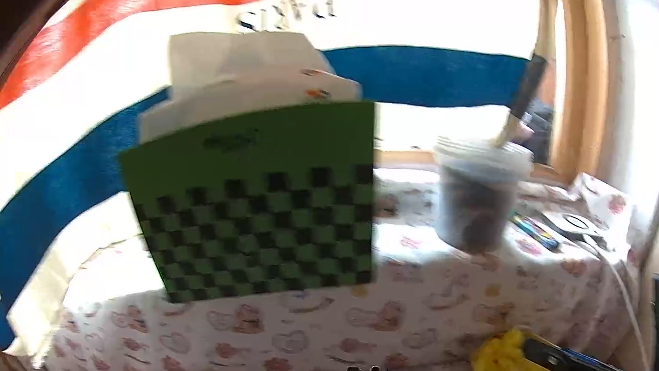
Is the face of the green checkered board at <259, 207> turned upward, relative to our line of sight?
no

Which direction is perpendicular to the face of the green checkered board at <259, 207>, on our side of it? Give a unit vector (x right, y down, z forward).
x=0.04, y=0.31, z=-0.95

